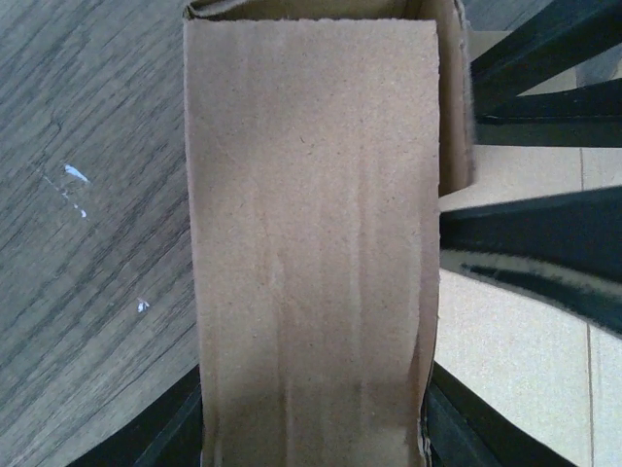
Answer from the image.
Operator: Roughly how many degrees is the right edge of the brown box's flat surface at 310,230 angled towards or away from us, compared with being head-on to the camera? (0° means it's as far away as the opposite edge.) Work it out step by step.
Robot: Normal (right, down, forward): [0.06, 0.06, -1.00]
Result: away from us by 3 deg
